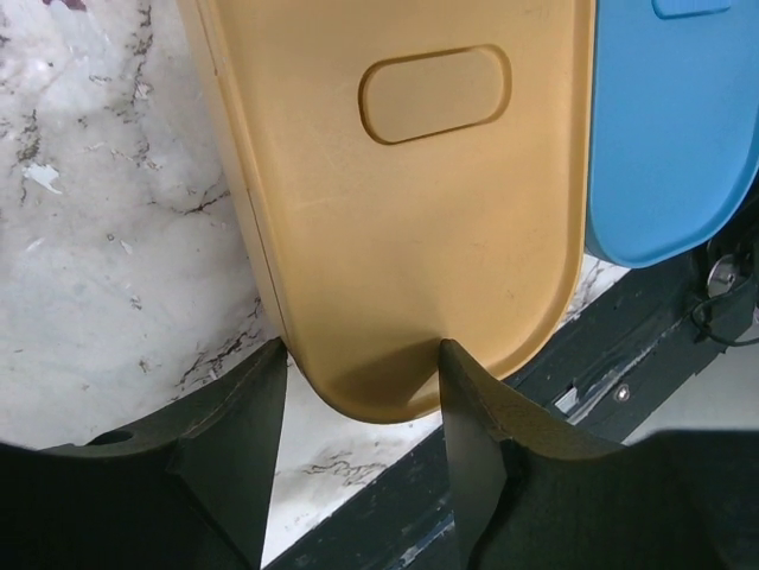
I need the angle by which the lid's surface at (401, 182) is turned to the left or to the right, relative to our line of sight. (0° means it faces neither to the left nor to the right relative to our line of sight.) 25 degrees right
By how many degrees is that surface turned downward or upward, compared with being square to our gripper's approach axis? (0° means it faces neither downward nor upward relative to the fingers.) 29 degrees up
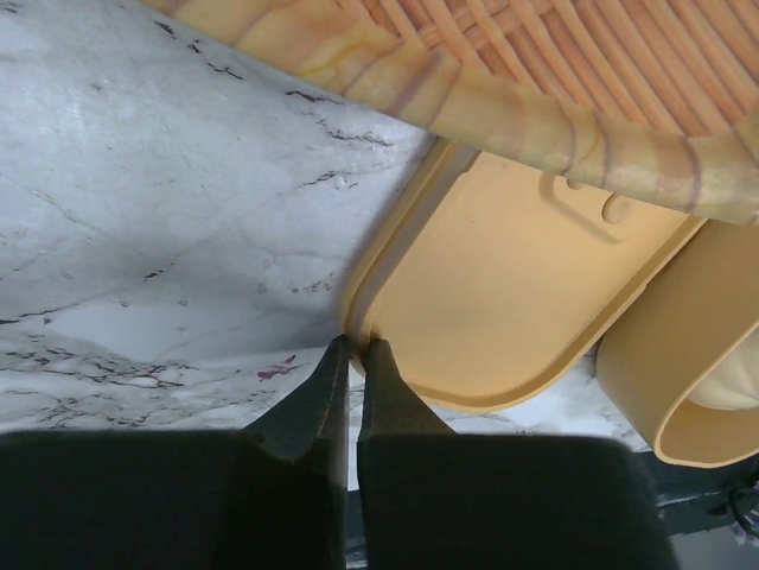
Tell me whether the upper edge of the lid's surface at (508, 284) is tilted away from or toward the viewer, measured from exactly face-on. toward
